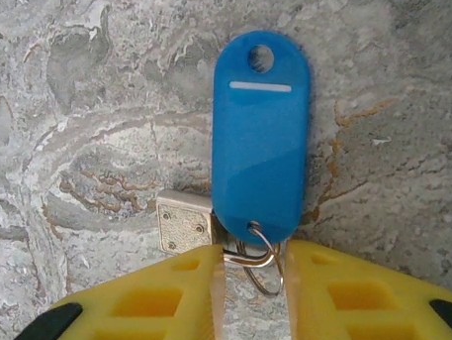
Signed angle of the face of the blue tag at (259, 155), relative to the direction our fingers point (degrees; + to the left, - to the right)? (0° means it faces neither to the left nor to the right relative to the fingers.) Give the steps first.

Normal (right, down, forward): (-0.37, 0.34, -0.87)
Fingers: (0.05, -0.55, 0.83)
Result: 18

